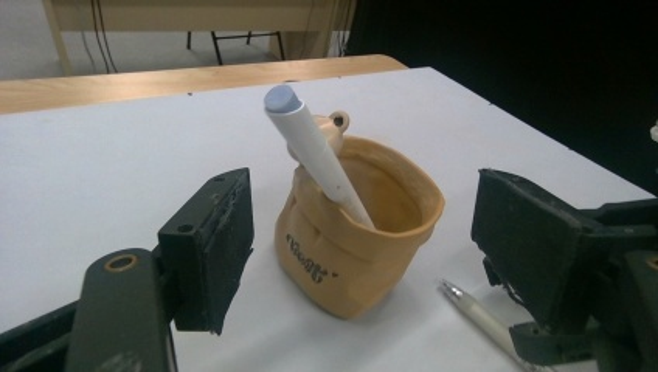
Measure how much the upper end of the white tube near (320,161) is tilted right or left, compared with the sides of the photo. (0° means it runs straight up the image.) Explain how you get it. Ends: upper (270,90); lower (368,230)
Result: left by 35 deg
